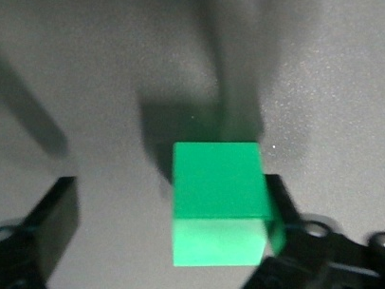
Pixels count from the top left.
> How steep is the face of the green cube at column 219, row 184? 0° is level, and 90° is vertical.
88°
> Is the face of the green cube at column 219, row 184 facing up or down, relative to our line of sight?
up
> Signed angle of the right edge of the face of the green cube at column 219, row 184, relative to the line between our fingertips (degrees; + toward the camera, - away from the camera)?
-3
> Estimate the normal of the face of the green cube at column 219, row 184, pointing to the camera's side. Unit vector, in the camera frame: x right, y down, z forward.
x=0.04, y=-0.62, z=-0.78
